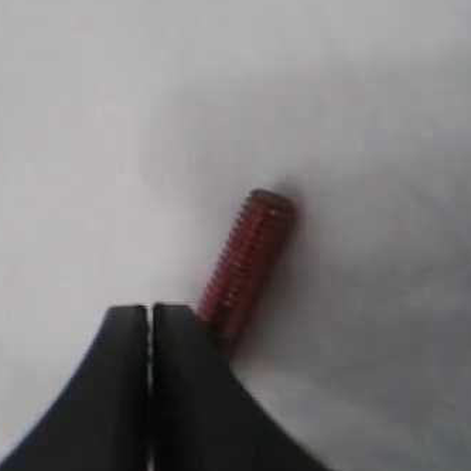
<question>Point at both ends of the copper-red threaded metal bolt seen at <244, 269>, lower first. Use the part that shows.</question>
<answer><209, 347> and <278, 193></answer>
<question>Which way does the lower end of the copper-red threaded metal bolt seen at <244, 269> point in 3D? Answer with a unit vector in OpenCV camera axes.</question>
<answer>x=-0.38, y=0.87, z=0.31</answer>
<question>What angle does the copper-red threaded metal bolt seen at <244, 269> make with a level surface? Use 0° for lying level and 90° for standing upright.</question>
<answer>0°</answer>
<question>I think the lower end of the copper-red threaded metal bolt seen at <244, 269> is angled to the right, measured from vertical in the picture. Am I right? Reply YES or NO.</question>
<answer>NO</answer>
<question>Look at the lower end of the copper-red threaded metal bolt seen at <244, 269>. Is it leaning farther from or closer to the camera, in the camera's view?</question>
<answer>farther from the camera</answer>
